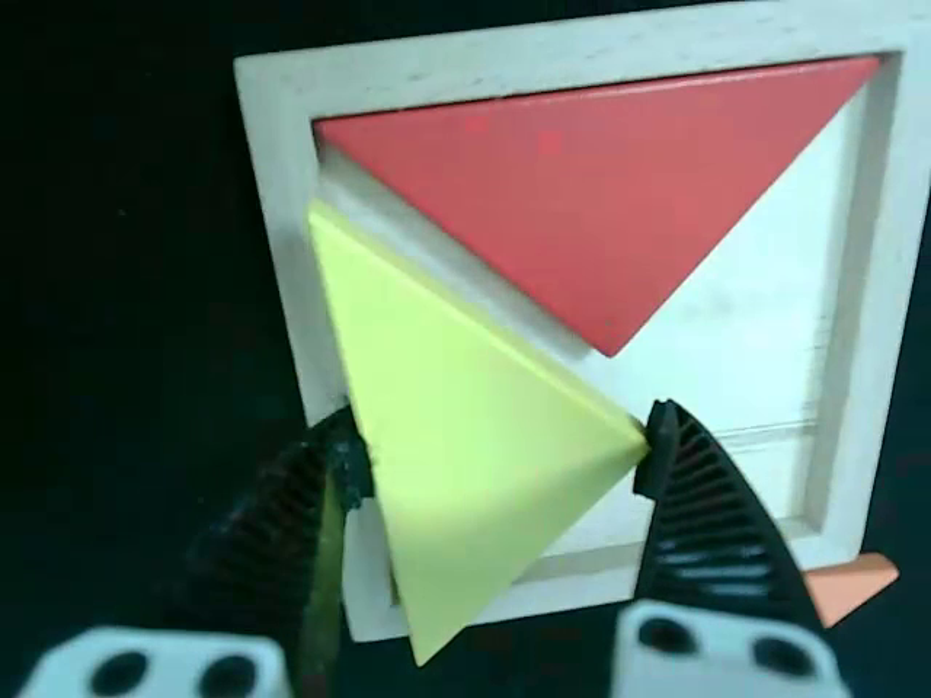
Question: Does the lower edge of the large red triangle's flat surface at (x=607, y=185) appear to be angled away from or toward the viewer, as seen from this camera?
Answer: away from the viewer

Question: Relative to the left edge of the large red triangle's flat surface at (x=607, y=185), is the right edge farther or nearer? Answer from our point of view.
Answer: farther

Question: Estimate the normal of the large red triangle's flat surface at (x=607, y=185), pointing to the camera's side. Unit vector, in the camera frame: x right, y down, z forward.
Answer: x=0.15, y=0.37, z=-0.92

